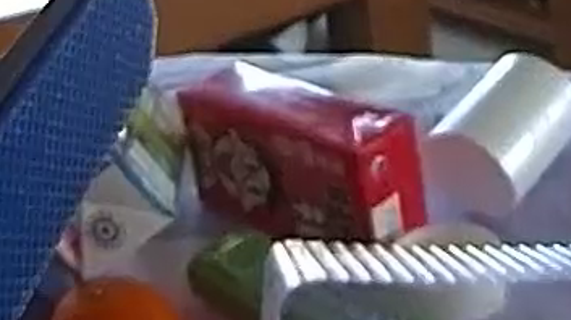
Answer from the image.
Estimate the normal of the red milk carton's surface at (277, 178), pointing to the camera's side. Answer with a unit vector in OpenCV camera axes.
x=-0.69, y=0.34, z=-0.63
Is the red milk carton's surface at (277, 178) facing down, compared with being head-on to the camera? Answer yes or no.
yes
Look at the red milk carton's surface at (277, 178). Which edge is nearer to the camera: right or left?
right
